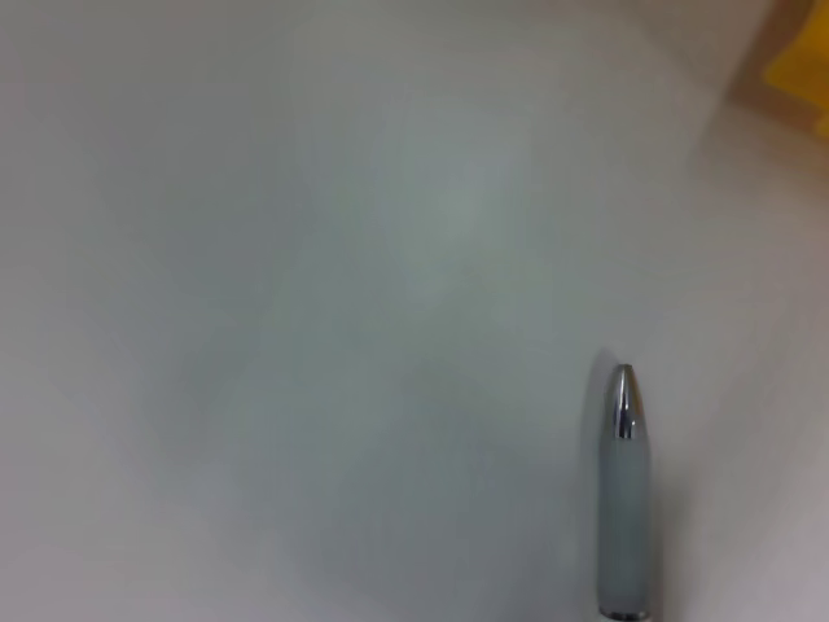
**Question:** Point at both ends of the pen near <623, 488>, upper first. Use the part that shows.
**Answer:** <623, 364> and <624, 621>

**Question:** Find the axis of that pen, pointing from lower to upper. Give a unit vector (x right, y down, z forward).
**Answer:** x=0.02, y=-1.00, z=0.08

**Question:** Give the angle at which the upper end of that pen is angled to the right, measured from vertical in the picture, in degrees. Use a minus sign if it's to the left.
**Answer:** 0

